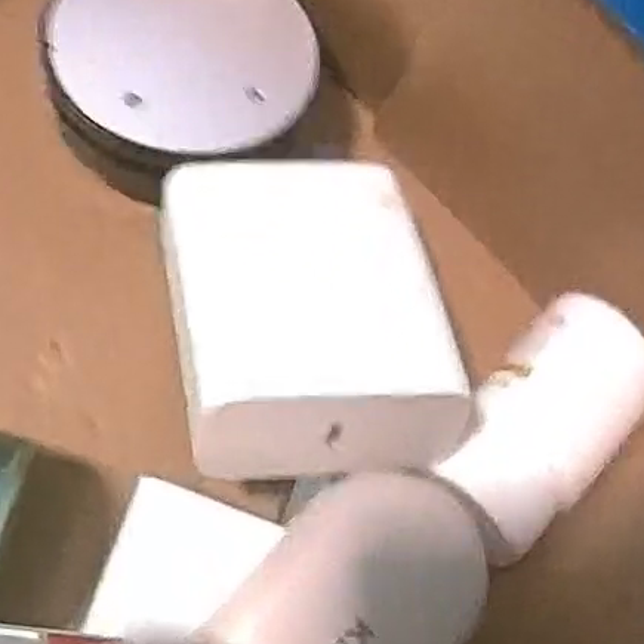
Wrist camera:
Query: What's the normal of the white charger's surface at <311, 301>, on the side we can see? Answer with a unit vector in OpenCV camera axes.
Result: (0.17, -0.52, -0.83)
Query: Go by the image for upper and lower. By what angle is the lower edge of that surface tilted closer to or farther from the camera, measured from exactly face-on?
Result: 33° closer
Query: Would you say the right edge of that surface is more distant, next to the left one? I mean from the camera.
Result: yes
